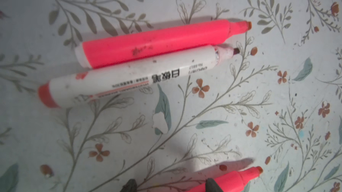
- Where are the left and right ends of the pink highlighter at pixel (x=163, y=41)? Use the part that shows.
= (x=77, y=58) and (x=251, y=24)
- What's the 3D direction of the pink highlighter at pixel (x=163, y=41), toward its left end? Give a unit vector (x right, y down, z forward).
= (-0.94, 0.25, -0.22)
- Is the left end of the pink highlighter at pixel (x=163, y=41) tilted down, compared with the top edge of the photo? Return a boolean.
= true
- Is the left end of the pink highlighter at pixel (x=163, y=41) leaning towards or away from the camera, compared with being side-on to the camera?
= towards
